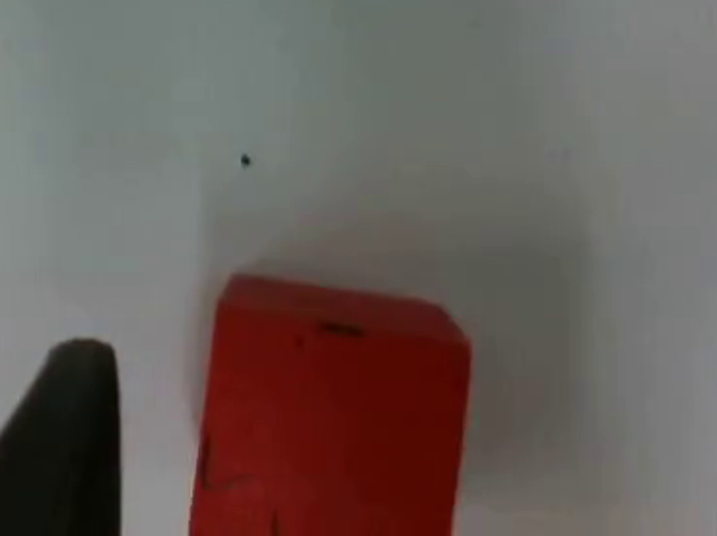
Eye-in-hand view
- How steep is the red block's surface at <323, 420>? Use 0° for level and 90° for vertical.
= 4 deg.
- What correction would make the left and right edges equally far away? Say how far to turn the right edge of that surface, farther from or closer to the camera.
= Turn it farther from the camera by 2 deg.
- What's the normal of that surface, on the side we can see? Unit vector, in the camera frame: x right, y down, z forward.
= (0.00, 0.02, -1.00)
